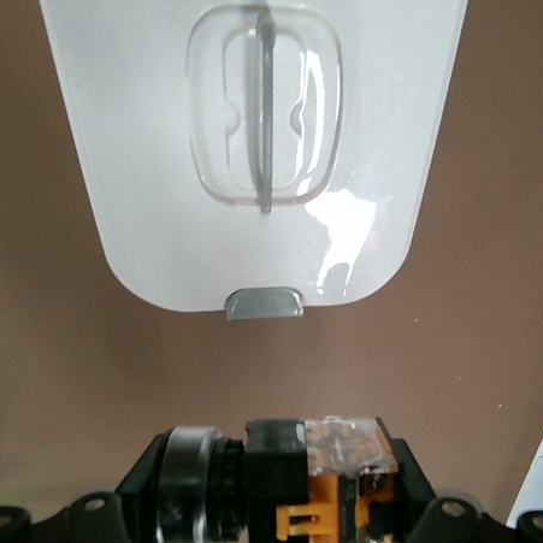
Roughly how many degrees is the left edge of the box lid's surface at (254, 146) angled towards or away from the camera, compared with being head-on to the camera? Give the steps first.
Normal (right, down, forward): (0.07, 0.58, -0.81)
Result: 2 degrees towards
